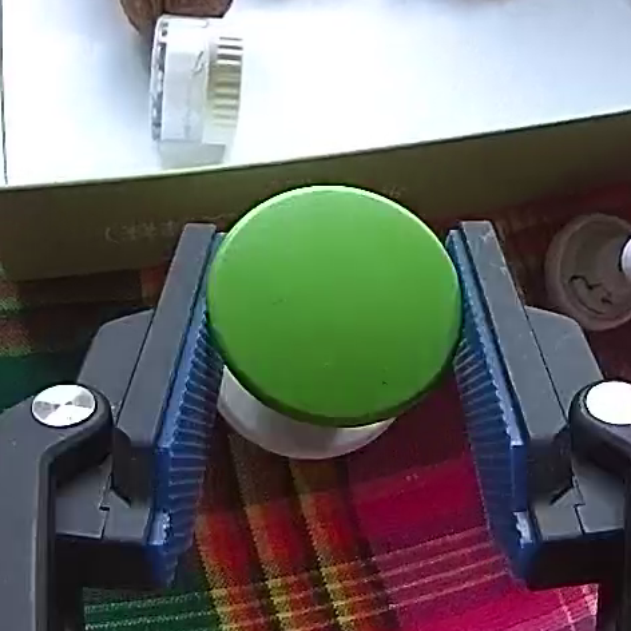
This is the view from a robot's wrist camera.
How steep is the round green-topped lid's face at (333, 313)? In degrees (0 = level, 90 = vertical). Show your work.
Normal (right, down, forward): (0.06, -0.33, -0.94)
Up: (0.16, -0.38, -0.91)
Result: 7 degrees.
